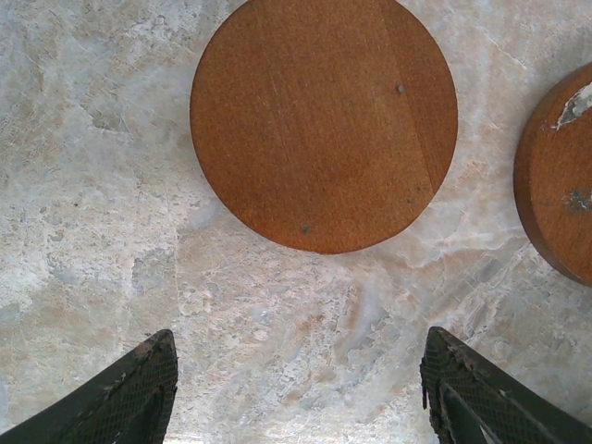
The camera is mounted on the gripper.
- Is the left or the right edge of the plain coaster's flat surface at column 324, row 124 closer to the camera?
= Left
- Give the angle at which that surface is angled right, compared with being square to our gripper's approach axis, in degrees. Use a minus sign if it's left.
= 6
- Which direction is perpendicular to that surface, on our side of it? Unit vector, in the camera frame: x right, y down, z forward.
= [0.09, 0.04, -1.00]
